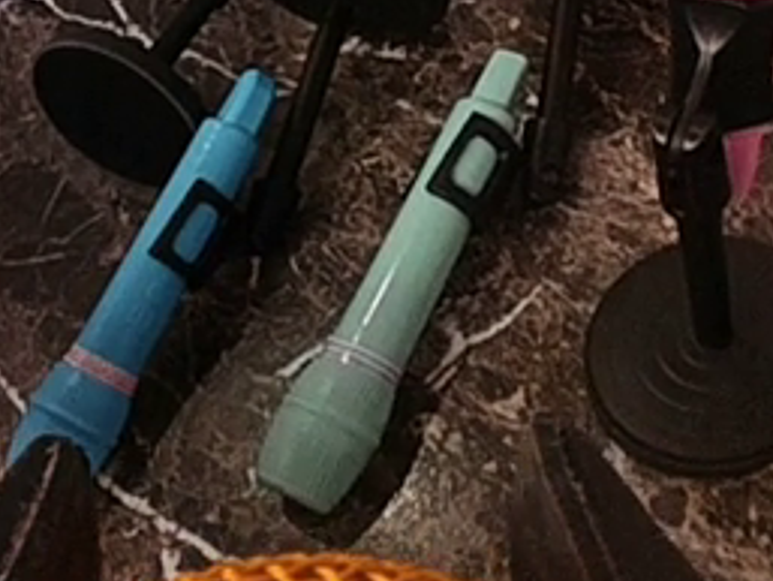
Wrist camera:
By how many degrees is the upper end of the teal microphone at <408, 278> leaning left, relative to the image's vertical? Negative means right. -27
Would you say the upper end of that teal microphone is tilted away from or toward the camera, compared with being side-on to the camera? Away from the camera
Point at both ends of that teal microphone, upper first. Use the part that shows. <516, 53> and <292, 499>
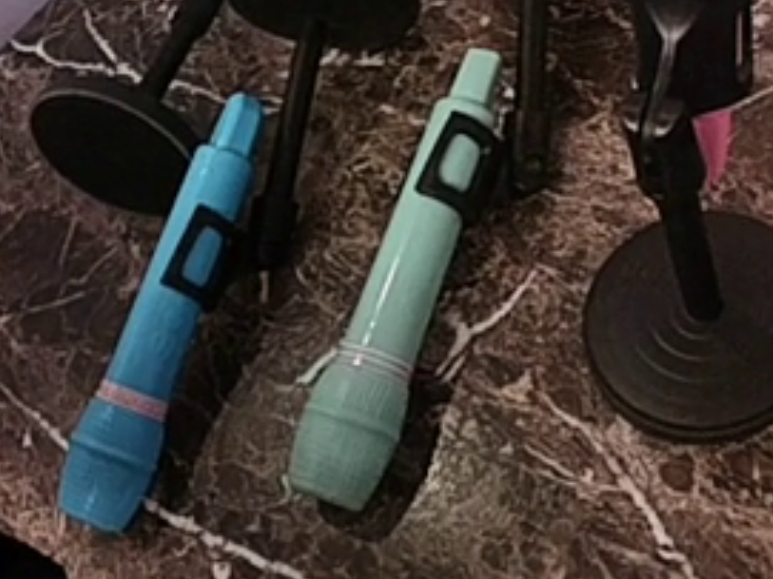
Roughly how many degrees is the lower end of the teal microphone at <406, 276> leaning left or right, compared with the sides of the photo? 22° left
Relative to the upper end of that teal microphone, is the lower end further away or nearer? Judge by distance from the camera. Nearer
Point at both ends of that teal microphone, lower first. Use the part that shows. <314, 497> and <495, 54>
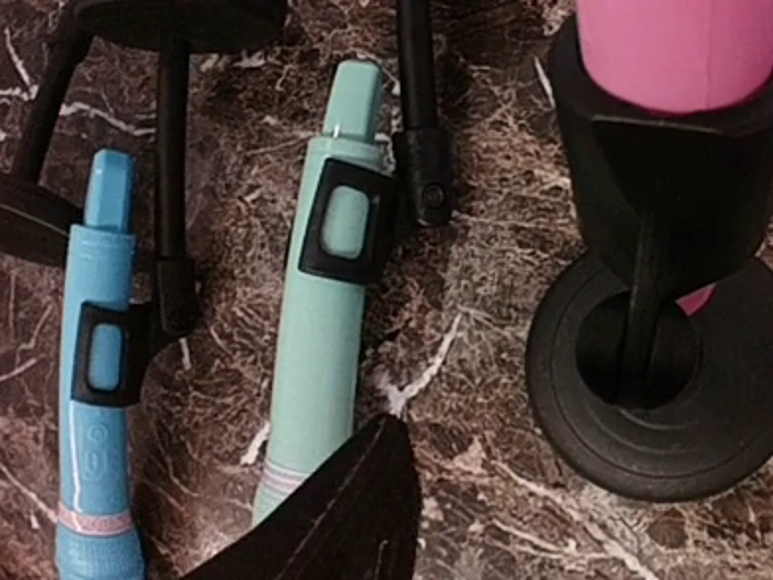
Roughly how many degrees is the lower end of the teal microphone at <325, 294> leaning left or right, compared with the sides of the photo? 10° left
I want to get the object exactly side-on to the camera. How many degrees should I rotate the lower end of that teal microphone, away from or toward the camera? Turn it 2° toward the camera
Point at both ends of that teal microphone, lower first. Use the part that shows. <294, 528> and <376, 65>
